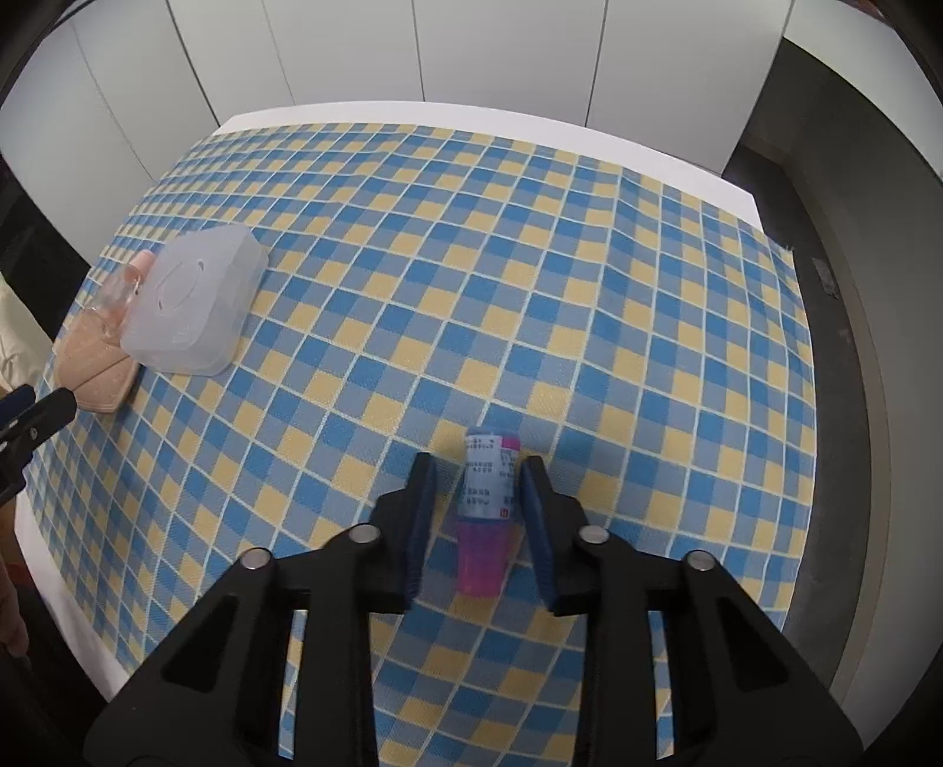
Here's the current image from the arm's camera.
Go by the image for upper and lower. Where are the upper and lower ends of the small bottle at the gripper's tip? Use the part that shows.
[492, 428] and [479, 597]
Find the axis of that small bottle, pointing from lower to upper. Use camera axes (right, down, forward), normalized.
[0.08, -0.98, 0.20]
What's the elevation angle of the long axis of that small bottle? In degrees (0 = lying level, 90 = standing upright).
9°
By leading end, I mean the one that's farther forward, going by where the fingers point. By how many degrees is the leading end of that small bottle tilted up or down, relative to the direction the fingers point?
62° up
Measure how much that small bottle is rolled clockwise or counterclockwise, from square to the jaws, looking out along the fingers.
5° clockwise
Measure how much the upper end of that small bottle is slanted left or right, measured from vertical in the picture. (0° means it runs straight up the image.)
5° right
